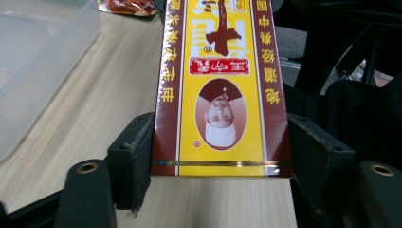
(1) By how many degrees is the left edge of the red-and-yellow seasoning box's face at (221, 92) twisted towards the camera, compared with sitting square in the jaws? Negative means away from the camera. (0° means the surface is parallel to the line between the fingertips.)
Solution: -1
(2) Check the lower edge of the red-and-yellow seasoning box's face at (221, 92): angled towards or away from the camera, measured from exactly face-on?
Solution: towards
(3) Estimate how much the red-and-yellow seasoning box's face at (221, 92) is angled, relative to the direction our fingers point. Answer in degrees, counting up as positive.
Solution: 38
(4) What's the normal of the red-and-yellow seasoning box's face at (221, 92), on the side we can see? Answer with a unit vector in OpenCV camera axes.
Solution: [-0.01, -0.36, -0.93]
